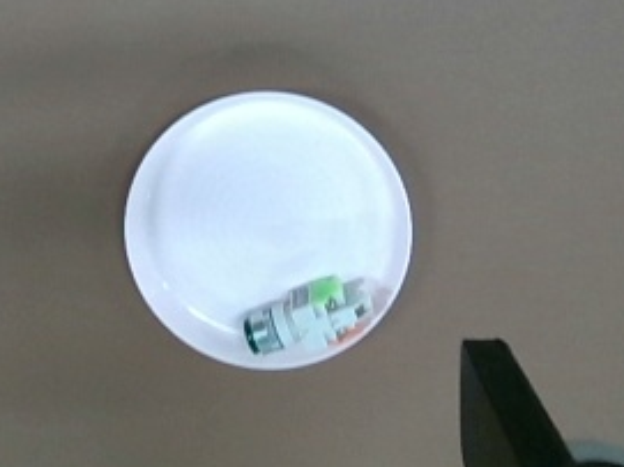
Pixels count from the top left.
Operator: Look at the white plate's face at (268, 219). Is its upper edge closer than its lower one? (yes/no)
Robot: yes
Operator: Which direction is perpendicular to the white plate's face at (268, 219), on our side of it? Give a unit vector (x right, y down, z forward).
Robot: (0.01, 0.32, -0.95)
